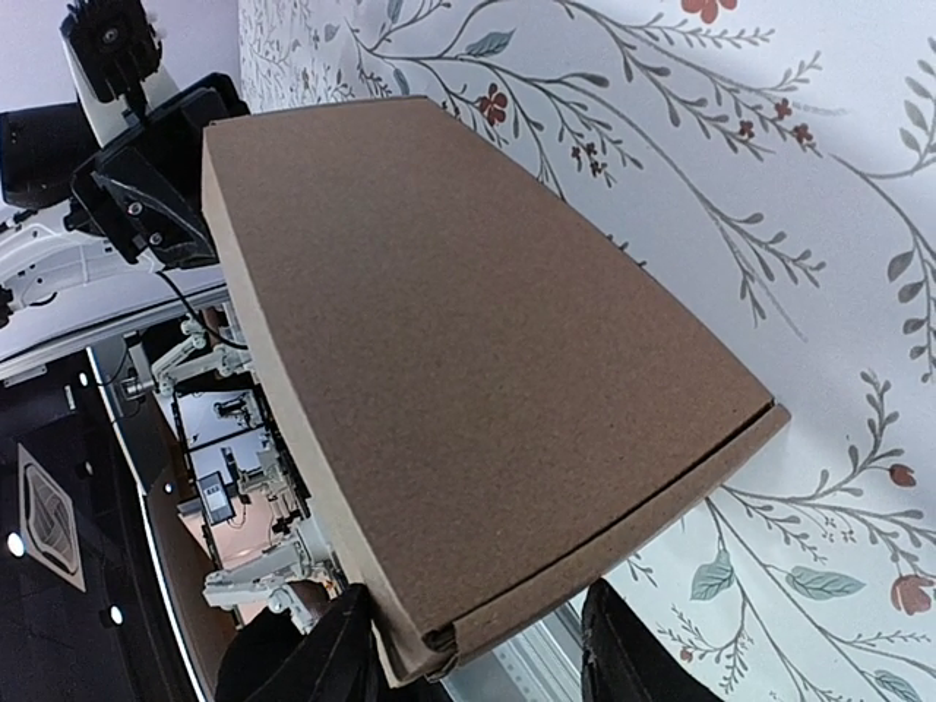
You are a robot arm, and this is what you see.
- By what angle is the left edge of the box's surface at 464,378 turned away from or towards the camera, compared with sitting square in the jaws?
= towards by 7 degrees
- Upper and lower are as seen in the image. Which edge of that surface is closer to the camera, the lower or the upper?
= lower
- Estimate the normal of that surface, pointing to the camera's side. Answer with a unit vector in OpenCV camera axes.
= [0.11, -0.65, -0.76]
